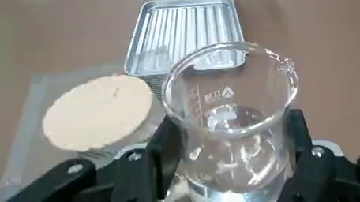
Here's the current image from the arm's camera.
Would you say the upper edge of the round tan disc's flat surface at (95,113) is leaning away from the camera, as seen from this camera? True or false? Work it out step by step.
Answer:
Normal (right, down, forward): x=-0.13, y=-0.72, z=-0.68
Result: True.
